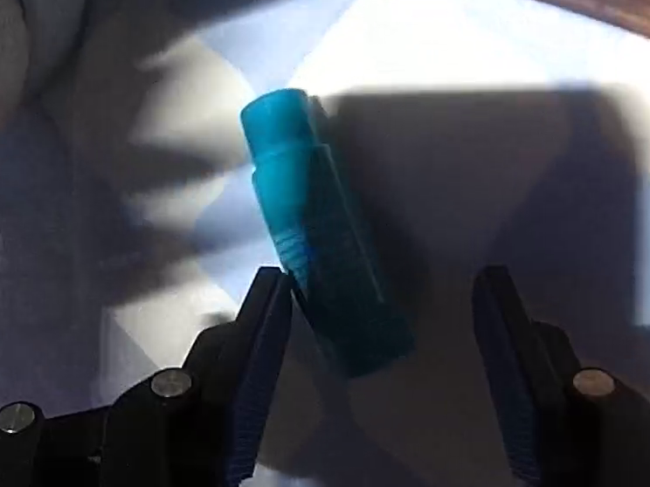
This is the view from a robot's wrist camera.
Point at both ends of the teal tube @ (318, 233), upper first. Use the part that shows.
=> (267, 93) and (374, 371)
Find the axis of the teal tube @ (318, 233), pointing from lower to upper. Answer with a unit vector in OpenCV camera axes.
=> [-0.36, -0.93, 0.03]
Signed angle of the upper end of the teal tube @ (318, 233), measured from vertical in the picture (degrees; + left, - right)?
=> 21
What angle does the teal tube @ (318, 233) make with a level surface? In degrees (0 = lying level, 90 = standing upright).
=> 3 degrees
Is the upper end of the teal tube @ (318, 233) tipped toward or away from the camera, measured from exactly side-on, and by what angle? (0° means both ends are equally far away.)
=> 3 degrees away
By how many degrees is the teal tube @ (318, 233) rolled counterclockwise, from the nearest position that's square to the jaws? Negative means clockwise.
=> 24
